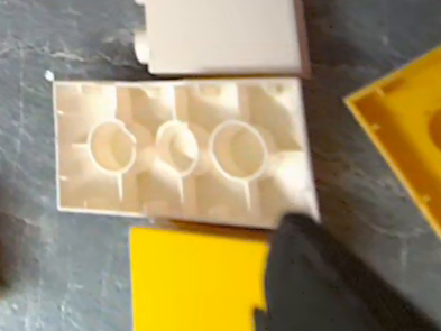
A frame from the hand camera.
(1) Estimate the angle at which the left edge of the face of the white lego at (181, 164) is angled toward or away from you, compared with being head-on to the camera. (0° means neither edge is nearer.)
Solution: 16 deg away from me.
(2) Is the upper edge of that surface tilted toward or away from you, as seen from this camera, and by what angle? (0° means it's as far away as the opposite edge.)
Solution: 6 deg away from me.
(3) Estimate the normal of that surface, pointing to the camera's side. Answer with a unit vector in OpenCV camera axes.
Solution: [-0.23, -0.10, -0.97]
